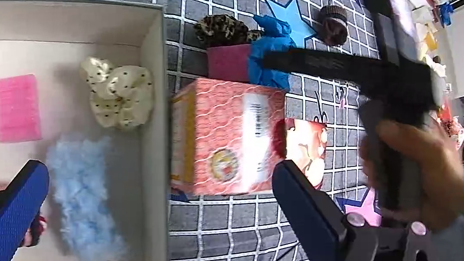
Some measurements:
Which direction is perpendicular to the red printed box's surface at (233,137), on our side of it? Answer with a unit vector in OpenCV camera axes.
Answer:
x=0.48, y=-0.09, z=-0.87
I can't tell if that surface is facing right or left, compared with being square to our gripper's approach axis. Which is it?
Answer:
right
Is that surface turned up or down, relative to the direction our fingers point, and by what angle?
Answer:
29° up
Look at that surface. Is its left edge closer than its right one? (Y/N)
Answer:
Y
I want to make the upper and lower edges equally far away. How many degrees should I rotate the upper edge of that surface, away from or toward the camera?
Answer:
turn it 4° toward the camera
